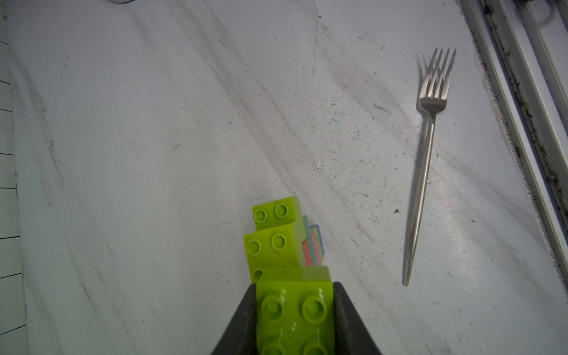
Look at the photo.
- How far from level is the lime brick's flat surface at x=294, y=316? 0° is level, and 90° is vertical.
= 8°
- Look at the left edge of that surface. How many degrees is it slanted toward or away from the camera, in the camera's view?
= away from the camera by 5°
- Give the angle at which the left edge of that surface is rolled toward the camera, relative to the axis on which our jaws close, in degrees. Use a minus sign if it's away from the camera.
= -5
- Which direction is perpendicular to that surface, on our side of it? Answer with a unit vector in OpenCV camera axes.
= x=-0.13, y=-0.17, z=-0.98
